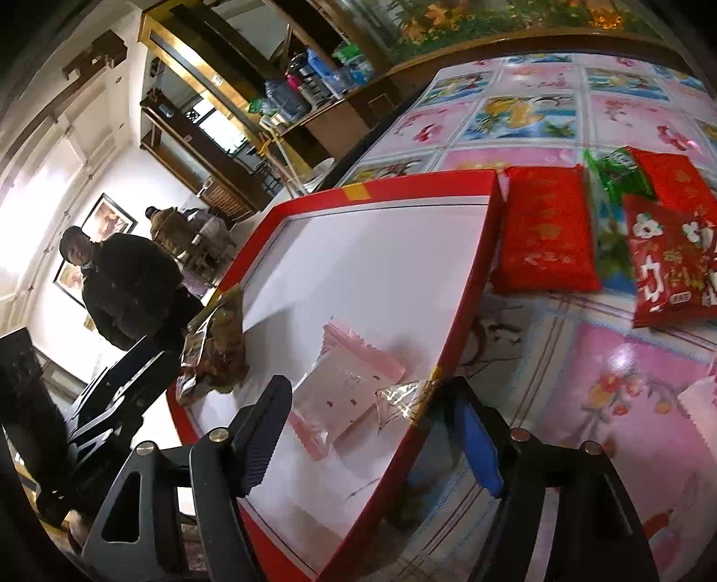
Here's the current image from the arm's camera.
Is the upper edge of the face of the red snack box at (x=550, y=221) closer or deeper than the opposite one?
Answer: Deeper.
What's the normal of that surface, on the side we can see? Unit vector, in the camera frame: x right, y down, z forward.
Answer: x=-0.51, y=-0.55, z=-0.66
